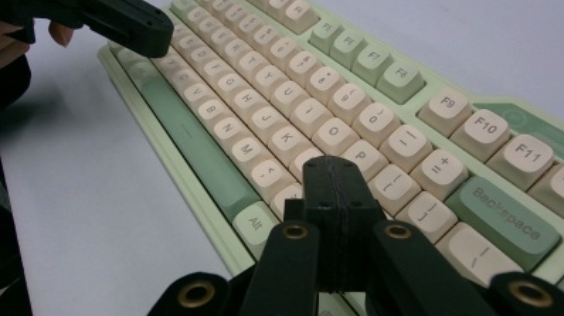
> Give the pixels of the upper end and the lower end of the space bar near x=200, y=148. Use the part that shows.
x=150, y=80 and x=245, y=210
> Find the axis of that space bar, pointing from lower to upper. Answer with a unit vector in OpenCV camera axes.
(-0.58, -0.62, 0.53)
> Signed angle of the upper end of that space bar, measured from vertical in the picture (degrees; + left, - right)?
36
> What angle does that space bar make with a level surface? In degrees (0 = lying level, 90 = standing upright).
1 degree
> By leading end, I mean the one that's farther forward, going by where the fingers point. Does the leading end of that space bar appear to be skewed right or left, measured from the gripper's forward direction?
left
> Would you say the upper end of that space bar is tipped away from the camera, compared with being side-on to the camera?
yes
